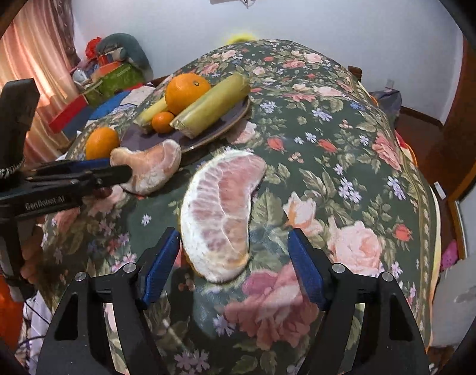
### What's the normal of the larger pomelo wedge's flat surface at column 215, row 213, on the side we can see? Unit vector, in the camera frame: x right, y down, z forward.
[0.20, -0.56, -0.81]

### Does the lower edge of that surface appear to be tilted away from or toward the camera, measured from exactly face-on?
Toward

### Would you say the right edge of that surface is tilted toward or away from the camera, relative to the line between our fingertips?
Away

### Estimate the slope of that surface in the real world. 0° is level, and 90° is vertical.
20°

